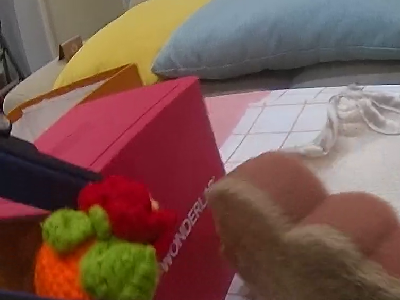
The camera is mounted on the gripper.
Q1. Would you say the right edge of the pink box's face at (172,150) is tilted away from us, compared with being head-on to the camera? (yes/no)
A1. yes

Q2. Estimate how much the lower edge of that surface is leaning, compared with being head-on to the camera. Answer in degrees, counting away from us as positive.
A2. -6

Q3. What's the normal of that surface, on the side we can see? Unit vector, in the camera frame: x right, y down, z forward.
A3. (0.83, -0.06, -0.55)

